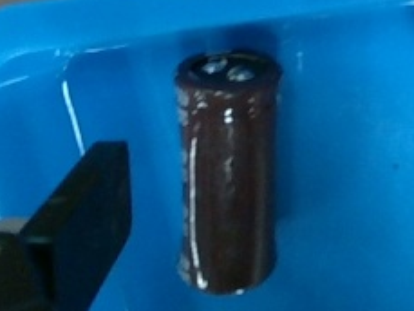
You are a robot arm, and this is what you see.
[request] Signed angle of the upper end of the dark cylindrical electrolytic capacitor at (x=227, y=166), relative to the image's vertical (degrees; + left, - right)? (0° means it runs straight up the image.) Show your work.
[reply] Ends: upper (x=227, y=51); lower (x=227, y=293)
Result: 0
